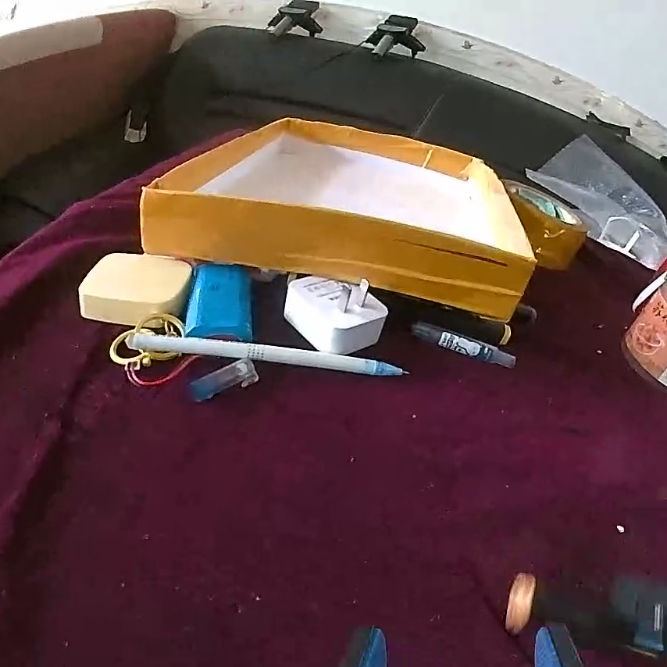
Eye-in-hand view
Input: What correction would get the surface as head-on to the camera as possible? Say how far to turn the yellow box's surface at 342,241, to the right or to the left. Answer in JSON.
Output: {"turn": "right", "degrees": 9}
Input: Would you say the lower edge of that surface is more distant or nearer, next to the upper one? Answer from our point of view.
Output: more distant
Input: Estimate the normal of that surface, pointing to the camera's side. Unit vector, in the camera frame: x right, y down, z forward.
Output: (-0.15, 0.48, -0.86)
